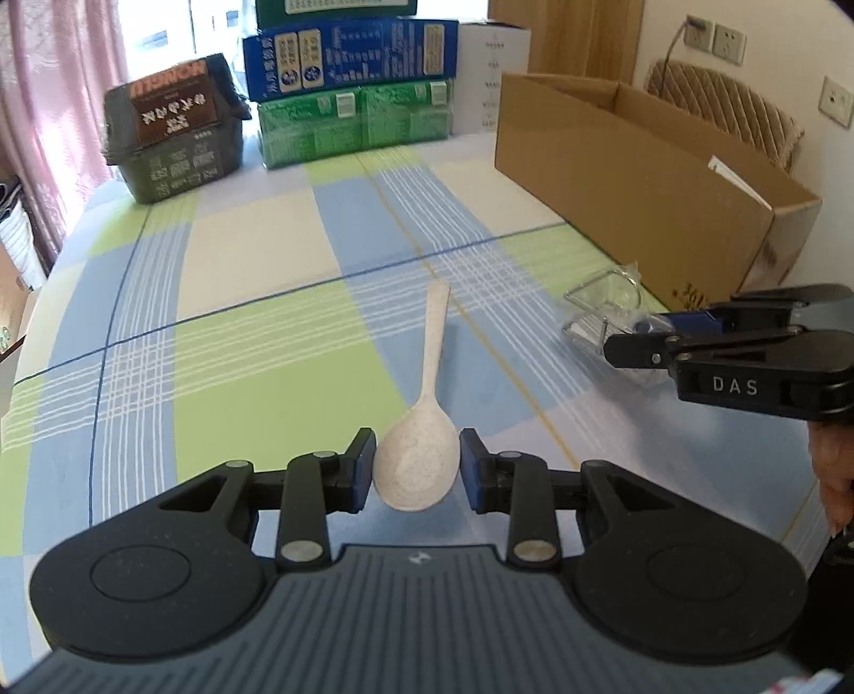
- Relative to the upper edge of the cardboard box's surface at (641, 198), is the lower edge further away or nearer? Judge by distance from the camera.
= Further away.
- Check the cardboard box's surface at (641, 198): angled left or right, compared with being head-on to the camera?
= Left.
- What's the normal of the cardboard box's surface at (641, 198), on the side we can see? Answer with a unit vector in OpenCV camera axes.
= [-0.90, 0.34, -0.27]
